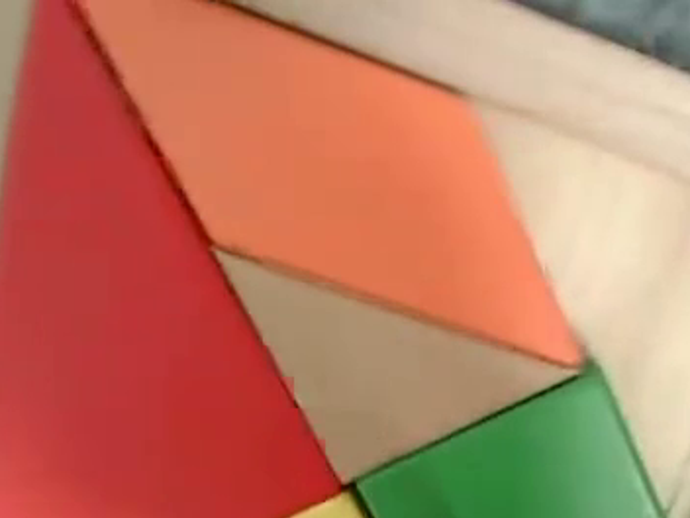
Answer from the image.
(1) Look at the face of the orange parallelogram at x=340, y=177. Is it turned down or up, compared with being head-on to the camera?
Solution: down
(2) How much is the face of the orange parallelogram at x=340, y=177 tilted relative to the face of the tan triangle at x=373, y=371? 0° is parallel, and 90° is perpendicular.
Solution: 1°
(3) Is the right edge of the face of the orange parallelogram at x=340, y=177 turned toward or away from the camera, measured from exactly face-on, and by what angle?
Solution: toward by 5°
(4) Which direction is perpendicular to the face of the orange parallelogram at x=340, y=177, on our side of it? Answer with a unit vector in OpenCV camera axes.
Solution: (-0.08, 0.24, -0.97)
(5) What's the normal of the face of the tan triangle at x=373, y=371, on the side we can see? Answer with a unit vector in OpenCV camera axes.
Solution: (-0.09, 0.23, -0.97)
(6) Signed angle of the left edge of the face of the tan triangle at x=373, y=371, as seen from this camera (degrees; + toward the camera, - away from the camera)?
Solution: -4
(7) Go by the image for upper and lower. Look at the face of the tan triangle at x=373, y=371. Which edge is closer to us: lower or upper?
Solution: upper
